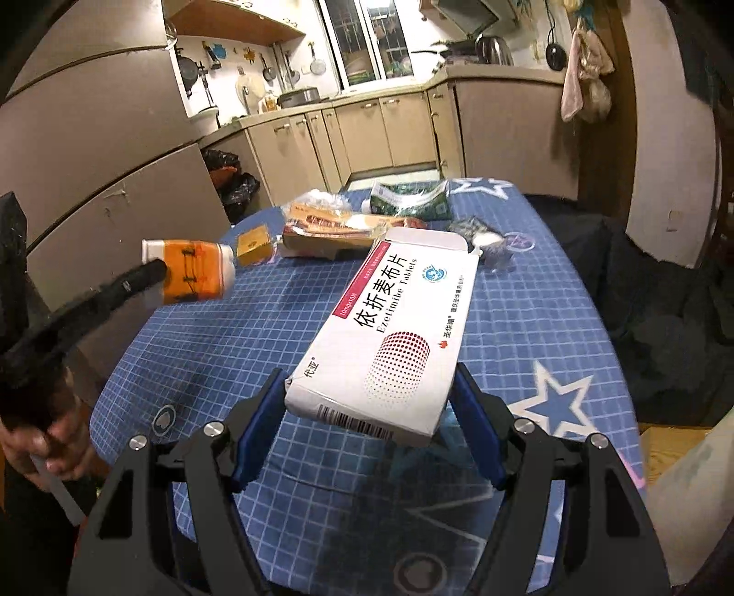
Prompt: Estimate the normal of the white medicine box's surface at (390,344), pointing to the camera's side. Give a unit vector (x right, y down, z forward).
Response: (-0.12, -0.67, -0.73)

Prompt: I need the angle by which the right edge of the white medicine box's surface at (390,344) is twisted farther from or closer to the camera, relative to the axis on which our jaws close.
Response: 7° closer.

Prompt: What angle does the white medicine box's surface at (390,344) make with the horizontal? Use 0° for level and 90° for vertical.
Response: 10°.

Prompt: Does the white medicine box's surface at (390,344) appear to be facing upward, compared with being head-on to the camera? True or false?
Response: True.

